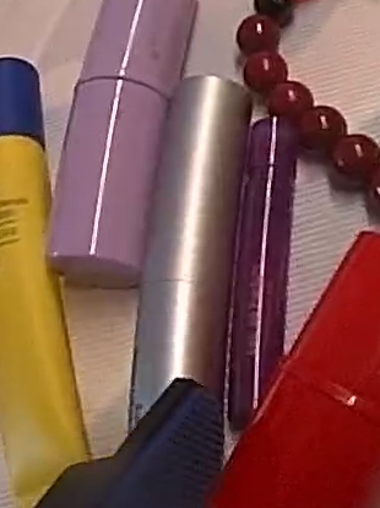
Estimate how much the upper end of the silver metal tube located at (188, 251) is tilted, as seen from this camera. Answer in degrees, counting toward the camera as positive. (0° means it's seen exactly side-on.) -17
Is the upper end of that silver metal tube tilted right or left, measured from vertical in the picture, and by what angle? right by 8°
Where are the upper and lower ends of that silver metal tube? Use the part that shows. (220, 77) and (169, 427)
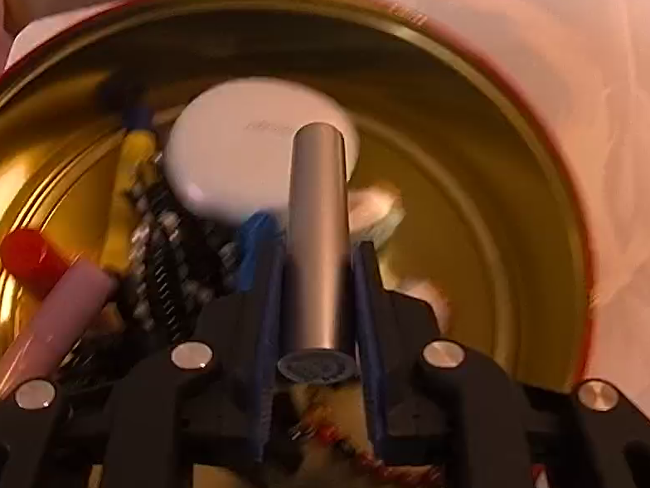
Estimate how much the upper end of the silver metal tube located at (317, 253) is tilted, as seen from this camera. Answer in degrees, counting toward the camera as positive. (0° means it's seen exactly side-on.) -44
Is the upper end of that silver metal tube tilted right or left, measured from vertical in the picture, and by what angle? 0°
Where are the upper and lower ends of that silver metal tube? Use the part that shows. (316, 123) and (317, 383)
